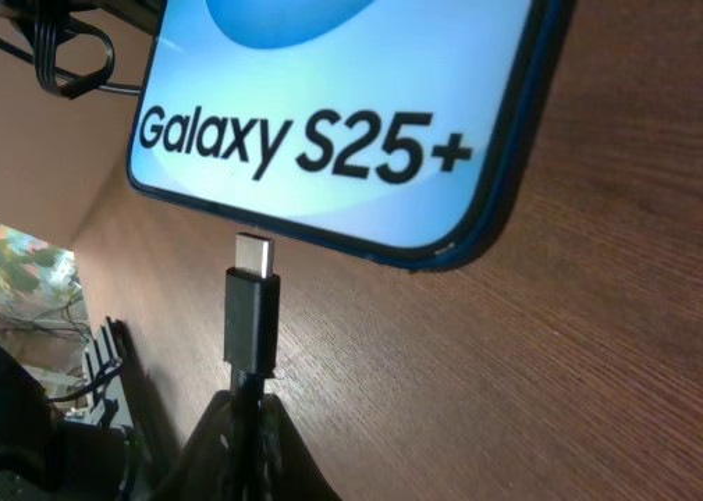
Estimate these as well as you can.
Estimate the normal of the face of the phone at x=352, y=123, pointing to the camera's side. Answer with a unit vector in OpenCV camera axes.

x=-0.48, y=-0.14, z=-0.86

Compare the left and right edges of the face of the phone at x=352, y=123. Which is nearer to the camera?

right

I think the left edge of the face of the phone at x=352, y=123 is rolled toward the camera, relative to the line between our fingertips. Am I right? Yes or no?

no

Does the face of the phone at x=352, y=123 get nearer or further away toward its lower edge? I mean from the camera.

nearer

